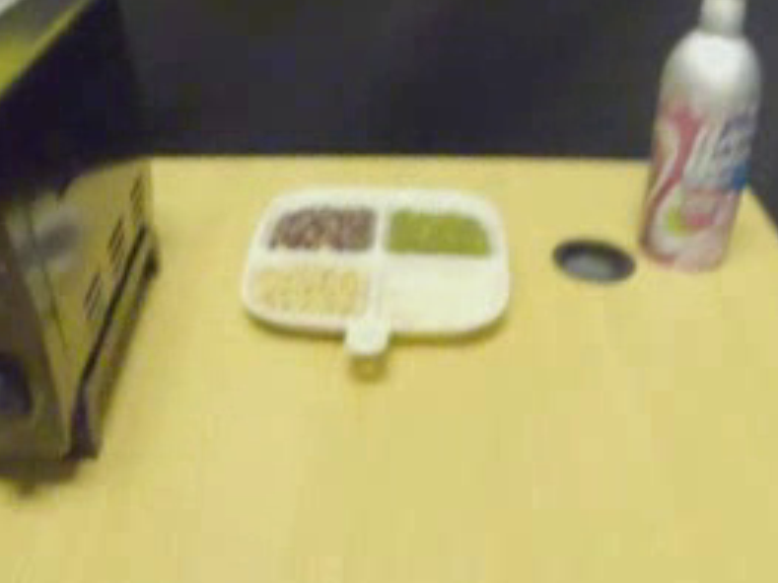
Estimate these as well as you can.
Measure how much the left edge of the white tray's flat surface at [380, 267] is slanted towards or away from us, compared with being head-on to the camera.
5 degrees away from us

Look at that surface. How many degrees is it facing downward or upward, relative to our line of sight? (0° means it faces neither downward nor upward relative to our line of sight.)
57 degrees upward

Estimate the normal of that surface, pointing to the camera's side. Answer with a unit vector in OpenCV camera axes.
[-0.04, -0.82, -0.57]

